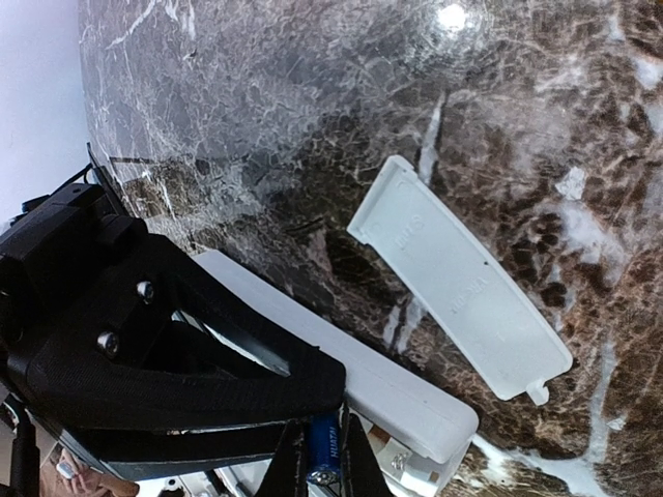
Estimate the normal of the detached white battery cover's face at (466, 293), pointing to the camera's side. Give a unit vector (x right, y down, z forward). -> x=-0.72, y=0.33, z=-0.61
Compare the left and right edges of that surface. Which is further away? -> Left.
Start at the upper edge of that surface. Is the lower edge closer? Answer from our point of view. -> No.
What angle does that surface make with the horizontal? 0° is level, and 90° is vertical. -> 1°.
